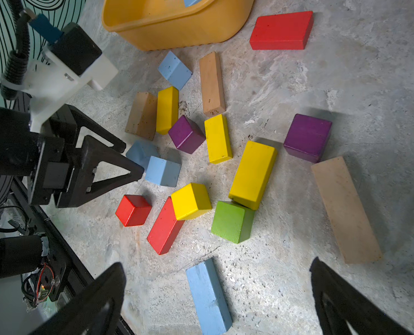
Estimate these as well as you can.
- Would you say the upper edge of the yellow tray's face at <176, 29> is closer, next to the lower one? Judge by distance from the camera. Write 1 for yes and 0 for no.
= 1
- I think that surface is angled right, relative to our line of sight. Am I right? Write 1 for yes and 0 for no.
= 0
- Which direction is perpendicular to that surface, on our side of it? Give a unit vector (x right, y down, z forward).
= [-0.20, 0.98, 0.07]
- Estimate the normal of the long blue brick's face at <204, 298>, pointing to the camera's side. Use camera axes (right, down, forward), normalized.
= [-0.52, -0.16, -0.84]
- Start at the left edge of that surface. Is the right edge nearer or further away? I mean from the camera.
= nearer
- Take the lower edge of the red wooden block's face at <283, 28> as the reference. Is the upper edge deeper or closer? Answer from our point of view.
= deeper
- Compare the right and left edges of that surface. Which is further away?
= the left edge
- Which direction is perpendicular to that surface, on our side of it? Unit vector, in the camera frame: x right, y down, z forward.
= [-0.51, -0.13, -0.85]
